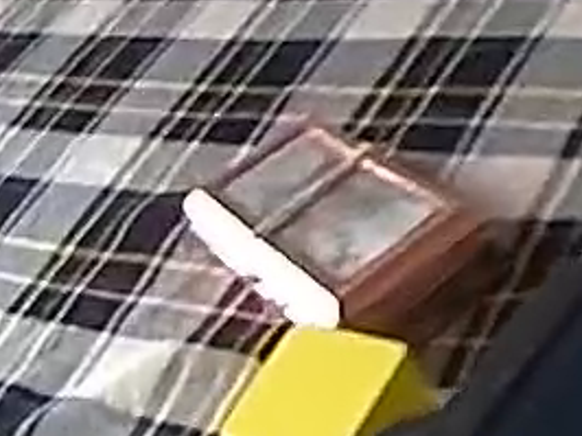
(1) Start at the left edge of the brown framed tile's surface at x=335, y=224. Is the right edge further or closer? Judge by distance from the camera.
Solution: Closer.
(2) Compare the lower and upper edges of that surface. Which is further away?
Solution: Upper.
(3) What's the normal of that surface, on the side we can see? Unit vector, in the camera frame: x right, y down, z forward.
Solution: x=-0.37, y=-0.78, z=-0.51
